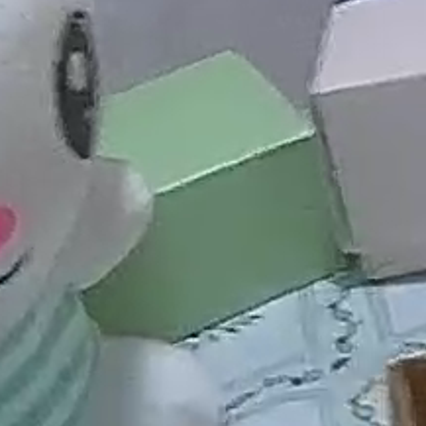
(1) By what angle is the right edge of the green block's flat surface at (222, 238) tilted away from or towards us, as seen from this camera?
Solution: away from us by 19 deg
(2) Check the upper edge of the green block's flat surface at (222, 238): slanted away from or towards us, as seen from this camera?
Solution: towards us
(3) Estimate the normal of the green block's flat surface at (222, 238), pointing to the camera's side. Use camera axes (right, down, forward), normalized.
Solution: x=0.31, y=0.30, z=-0.90
